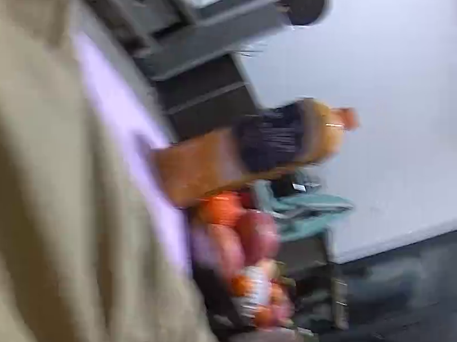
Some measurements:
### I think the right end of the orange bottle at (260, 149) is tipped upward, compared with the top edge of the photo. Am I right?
Yep.

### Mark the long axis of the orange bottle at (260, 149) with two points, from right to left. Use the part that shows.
(356, 116) and (161, 186)

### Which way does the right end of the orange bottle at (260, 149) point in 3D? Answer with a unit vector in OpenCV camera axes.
x=0.93, y=-0.35, z=-0.08

